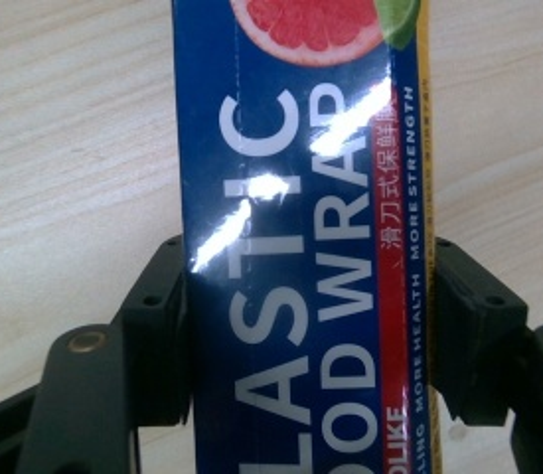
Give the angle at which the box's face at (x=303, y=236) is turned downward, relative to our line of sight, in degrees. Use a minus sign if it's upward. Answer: -1
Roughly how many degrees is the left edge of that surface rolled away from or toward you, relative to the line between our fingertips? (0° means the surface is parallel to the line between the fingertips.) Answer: 2 degrees away from me
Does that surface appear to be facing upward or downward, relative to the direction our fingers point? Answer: Upward
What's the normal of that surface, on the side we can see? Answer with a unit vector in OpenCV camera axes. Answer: x=-0.01, y=-0.01, z=-1.00
